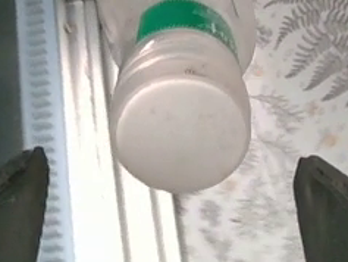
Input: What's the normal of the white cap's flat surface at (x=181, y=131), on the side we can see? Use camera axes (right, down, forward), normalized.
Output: (0.00, 0.42, -0.91)
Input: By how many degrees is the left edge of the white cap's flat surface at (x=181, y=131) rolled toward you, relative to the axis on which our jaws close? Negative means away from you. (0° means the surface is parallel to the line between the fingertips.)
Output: 1
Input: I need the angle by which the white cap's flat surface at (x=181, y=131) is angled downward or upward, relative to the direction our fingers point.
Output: 29° upward
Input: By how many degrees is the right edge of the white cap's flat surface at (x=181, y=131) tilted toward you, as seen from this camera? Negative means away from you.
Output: -1
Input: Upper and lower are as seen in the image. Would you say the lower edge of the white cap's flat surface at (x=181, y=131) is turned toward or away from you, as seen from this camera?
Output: away from me
